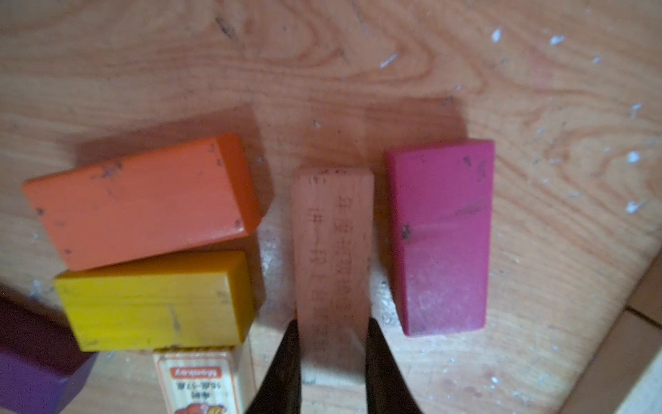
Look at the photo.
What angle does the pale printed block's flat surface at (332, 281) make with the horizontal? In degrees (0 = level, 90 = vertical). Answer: 3°
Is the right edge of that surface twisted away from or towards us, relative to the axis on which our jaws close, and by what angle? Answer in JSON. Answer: {"direction": "towards", "degrees": 1}
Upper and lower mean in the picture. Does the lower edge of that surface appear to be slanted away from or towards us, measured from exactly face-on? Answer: away
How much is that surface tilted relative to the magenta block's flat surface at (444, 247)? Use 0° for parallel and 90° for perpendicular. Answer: 3°
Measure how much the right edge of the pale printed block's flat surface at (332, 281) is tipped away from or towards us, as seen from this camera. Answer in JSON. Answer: {"direction": "towards", "degrees": 1}
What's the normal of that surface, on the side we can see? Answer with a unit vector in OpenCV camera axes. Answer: x=-0.03, y=0.25, z=-0.97
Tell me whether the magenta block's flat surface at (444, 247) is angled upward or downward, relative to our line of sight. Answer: down
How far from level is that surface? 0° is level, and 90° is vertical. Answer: 1°
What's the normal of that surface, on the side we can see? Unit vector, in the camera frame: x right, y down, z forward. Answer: x=-0.04, y=0.30, z=-0.95
